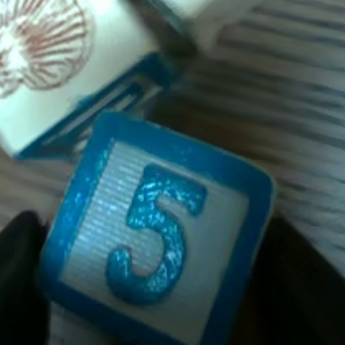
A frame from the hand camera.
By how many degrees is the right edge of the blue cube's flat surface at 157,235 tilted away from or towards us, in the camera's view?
6° towards us
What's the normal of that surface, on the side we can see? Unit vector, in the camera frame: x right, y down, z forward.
[-0.07, -0.05, -1.00]
